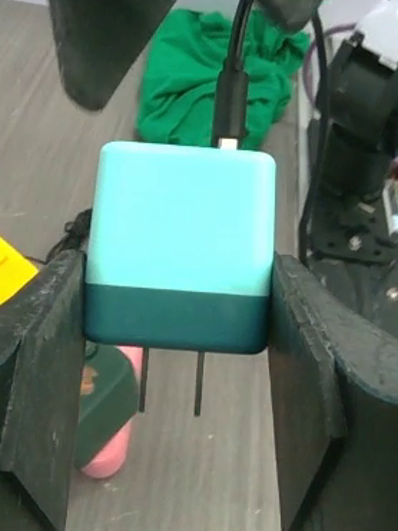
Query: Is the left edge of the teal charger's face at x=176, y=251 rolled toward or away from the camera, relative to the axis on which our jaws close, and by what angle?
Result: 0 degrees.
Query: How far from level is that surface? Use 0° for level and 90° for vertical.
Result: 42 degrees.
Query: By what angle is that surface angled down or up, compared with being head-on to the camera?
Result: 1 degree up.
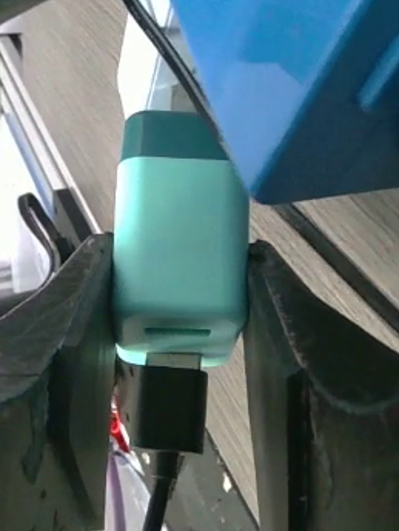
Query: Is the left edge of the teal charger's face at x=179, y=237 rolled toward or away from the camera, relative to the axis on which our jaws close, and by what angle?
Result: 4 degrees toward.
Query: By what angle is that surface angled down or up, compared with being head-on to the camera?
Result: 9 degrees up.
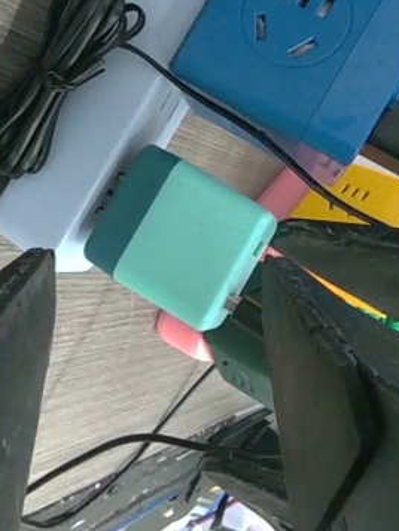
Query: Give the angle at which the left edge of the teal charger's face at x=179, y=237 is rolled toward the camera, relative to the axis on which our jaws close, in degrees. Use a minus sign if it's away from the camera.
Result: -13
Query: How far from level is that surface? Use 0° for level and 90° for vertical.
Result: 77 degrees.
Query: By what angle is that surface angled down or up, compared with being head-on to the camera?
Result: 4 degrees up.
